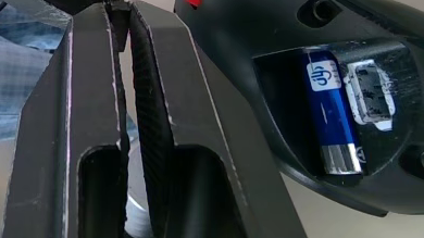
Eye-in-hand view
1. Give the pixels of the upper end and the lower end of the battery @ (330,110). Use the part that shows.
(318,50) and (343,174)
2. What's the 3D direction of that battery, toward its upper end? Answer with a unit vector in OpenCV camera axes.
x=-0.11, y=-0.99, z=-0.11
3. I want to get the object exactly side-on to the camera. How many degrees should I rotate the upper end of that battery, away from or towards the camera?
turn it away from the camera by 6°
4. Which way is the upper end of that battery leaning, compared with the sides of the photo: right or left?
left
